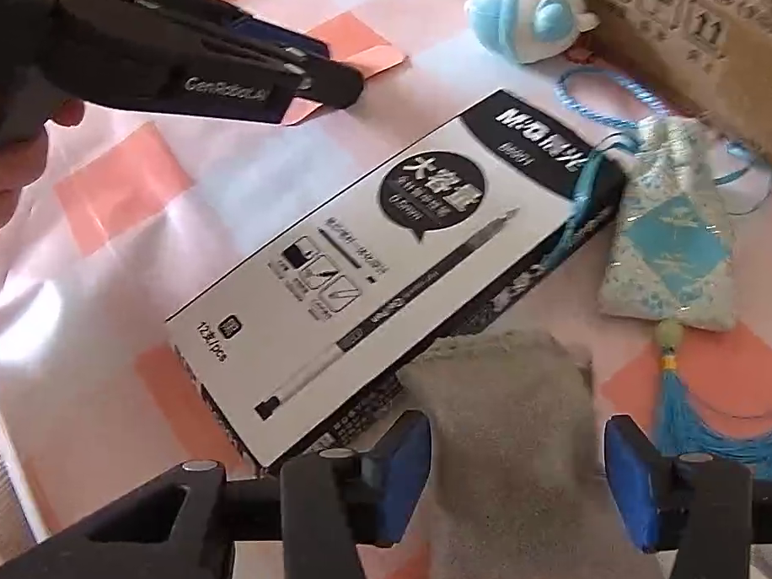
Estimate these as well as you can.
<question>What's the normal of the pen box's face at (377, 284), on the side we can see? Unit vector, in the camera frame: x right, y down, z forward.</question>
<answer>x=-0.16, y=-0.53, z=-0.83</answer>
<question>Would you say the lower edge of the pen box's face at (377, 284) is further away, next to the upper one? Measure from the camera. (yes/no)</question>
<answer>No</answer>
